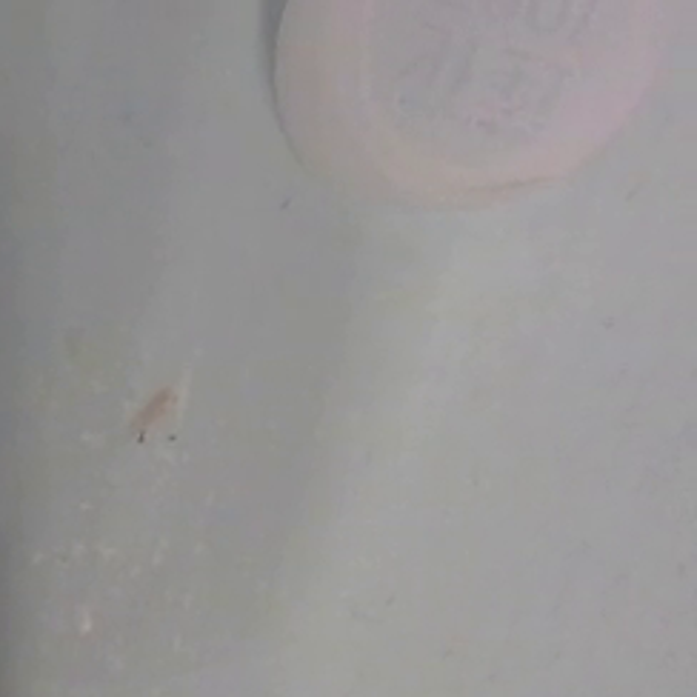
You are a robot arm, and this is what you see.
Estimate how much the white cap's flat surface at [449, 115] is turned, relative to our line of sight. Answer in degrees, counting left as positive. -26
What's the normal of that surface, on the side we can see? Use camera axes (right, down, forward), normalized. (0.38, 0.18, -0.91)
